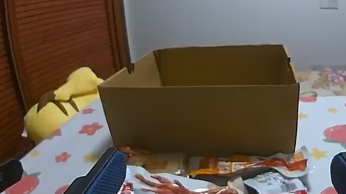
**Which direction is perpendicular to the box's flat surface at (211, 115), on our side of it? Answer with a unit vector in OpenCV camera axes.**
(-0.31, 0.45, -0.84)

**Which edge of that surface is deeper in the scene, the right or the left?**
The left edge

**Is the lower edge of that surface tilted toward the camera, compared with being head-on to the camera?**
No

